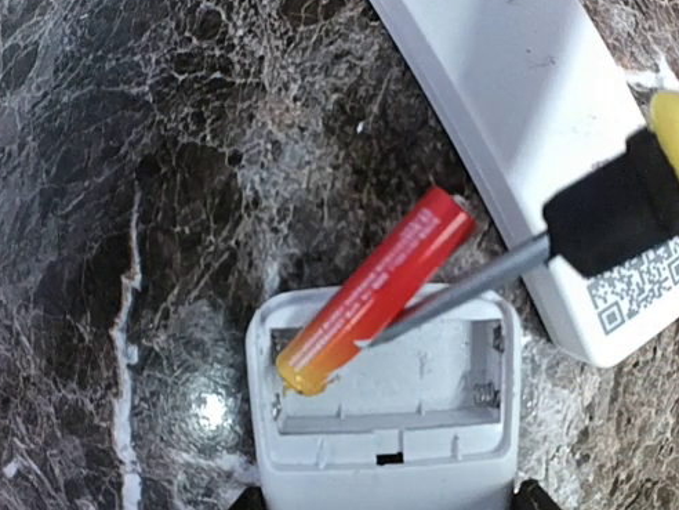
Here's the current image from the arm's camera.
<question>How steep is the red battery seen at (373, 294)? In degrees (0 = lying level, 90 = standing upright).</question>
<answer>14 degrees</answer>
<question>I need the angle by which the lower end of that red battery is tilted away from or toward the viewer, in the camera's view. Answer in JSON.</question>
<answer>{"direction": "away", "degrees": 18}</answer>
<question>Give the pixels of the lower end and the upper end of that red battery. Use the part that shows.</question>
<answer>(289, 385) and (457, 203)</answer>
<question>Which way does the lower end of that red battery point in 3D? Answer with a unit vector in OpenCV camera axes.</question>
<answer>[-0.63, 0.72, 0.28]</answer>
